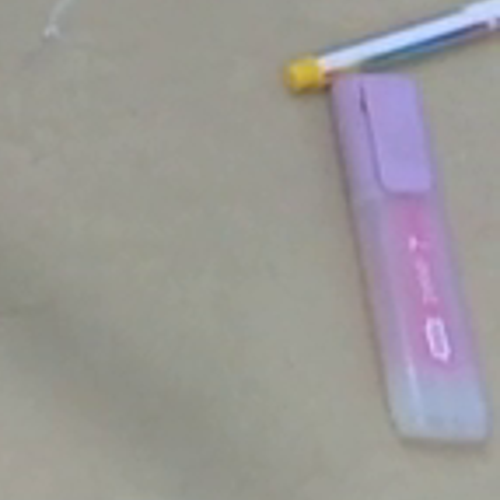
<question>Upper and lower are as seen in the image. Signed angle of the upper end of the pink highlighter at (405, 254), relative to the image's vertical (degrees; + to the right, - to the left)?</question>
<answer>-10</answer>
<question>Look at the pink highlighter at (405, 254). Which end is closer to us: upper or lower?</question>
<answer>lower</answer>
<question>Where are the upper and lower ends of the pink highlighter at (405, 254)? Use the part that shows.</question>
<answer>(374, 74) and (438, 442)</answer>
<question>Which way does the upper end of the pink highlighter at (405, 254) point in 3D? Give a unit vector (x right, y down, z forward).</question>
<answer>(-0.08, -0.94, 0.33)</answer>
